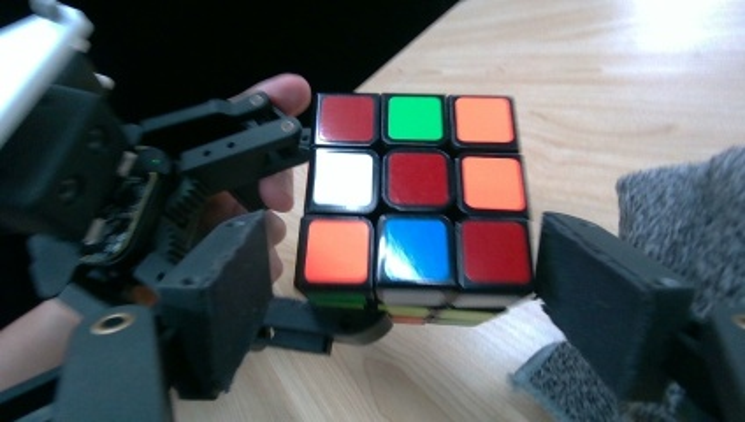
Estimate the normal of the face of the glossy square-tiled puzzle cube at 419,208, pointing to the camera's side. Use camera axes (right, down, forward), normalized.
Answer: x=-0.01, y=-0.39, z=-0.92
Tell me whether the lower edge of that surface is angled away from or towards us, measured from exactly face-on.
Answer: Towards
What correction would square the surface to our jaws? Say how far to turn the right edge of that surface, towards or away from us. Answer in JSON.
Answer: {"turn": "away", "degrees": 1}
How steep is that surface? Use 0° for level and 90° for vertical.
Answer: 37°
